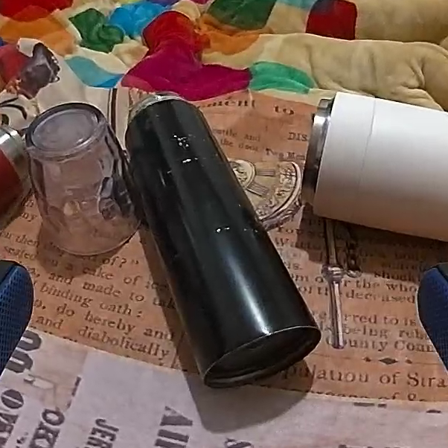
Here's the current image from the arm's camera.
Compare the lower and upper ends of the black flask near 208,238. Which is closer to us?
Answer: the lower end
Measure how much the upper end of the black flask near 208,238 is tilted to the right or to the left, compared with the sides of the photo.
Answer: to the left by 24°
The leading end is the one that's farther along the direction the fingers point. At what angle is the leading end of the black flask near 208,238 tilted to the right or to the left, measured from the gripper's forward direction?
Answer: to the left by 22°
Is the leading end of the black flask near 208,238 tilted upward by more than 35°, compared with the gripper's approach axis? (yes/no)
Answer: no
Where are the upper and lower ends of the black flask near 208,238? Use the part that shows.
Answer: 148,98 and 271,376
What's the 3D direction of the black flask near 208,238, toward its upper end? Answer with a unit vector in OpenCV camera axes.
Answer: x=-0.35, y=-0.72, z=0.60
